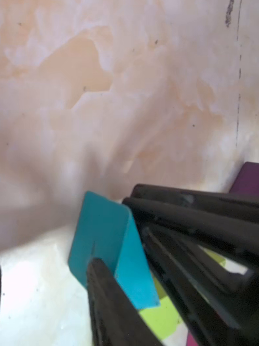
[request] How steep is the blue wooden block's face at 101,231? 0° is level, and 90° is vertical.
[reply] 88 degrees
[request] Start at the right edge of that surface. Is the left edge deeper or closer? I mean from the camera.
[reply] Deeper
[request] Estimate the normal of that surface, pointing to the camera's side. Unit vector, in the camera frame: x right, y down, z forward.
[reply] (-0.57, -0.20, -0.79)
